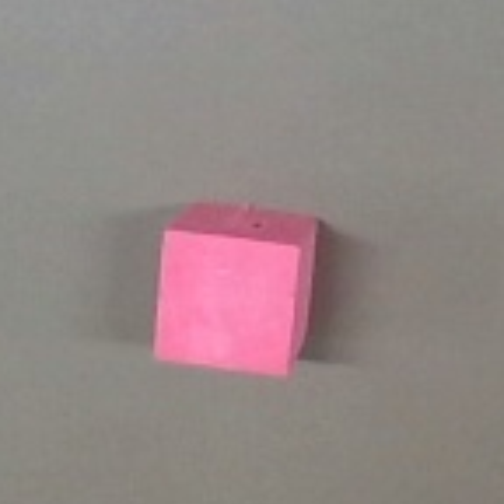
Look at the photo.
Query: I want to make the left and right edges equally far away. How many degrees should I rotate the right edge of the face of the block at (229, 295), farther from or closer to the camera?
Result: turn it 12° farther from the camera
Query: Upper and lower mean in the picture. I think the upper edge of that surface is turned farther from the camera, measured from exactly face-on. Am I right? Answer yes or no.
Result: no
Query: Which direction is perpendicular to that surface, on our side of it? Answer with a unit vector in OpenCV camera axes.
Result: x=-0.19, y=0.21, z=-0.96
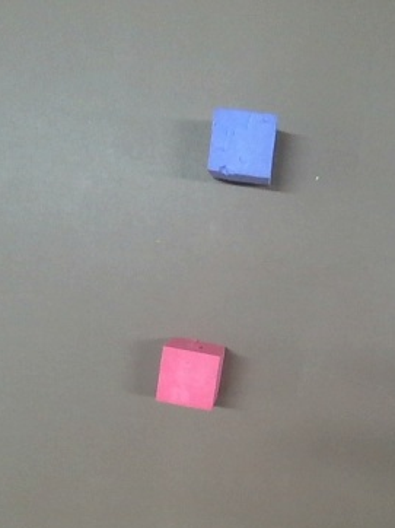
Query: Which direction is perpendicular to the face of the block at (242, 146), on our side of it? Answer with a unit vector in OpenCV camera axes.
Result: x=-0.02, y=0.05, z=-1.00
